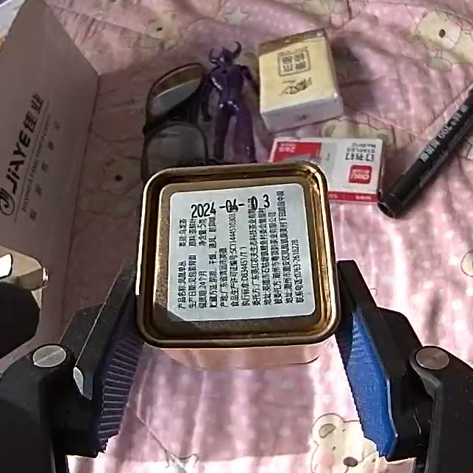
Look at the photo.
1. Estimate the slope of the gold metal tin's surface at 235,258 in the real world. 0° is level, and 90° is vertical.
14°.
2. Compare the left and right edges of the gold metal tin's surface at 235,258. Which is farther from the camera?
The left edge.
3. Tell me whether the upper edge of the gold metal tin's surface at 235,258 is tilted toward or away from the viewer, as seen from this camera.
Away from the viewer.
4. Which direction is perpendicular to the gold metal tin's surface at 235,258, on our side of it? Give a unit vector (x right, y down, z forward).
[-0.14, -0.35, -0.93]
